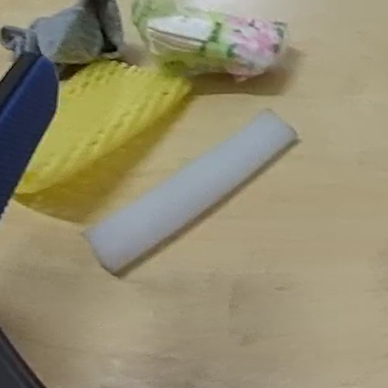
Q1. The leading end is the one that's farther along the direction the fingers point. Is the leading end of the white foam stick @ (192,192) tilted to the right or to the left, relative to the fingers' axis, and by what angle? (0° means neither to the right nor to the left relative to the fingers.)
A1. 45 degrees to the right

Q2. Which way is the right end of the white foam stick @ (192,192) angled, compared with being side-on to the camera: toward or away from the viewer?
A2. away from the viewer

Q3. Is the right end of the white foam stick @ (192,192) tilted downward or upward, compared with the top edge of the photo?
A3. upward

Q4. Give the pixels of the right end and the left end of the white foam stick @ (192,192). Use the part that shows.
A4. (286,120) and (94,257)

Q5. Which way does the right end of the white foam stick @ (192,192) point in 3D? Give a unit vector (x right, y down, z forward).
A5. [0.76, -0.58, 0.29]

